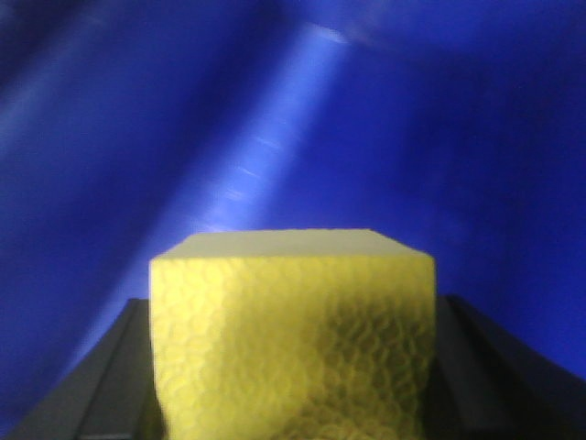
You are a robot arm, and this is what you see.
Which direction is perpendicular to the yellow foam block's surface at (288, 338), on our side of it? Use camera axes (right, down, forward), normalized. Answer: x=0.09, y=0.04, z=-1.00
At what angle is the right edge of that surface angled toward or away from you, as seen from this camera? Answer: Away by 5 degrees
